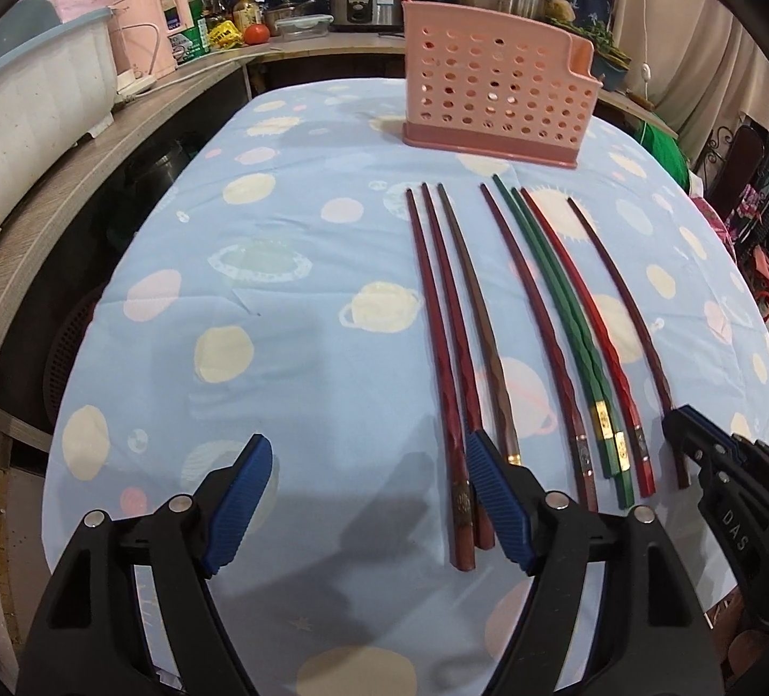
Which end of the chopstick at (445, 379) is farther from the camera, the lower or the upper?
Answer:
Upper
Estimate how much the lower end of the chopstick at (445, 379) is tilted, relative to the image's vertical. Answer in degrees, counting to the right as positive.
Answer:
9
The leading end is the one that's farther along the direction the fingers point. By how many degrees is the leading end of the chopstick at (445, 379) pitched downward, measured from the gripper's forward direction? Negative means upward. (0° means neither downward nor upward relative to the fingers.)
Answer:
-45
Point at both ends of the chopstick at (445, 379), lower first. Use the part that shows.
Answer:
(465, 571) and (407, 189)
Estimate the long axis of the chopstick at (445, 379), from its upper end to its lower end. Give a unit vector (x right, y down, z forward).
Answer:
x=0.07, y=0.87, z=-0.49
